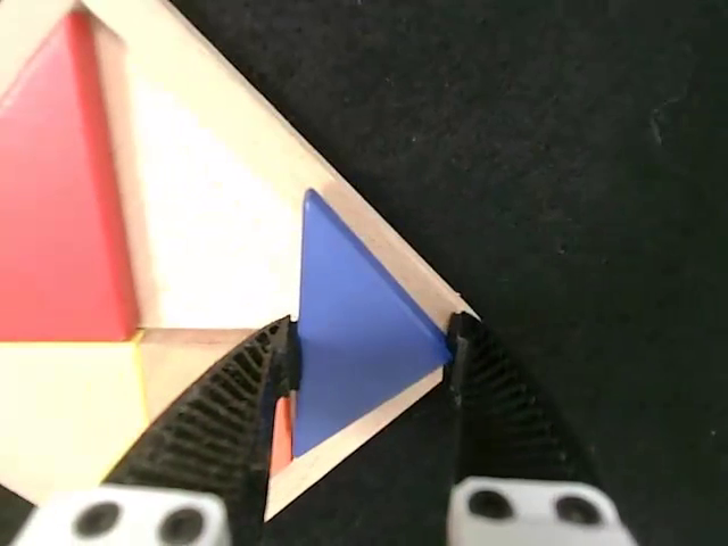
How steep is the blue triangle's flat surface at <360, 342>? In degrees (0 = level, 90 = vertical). 5°
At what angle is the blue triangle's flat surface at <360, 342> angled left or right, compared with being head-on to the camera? left by 2°
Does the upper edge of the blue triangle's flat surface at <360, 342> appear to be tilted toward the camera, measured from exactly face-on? yep
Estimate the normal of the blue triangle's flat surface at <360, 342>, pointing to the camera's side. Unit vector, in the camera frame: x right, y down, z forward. x=-0.02, y=0.36, z=-0.93
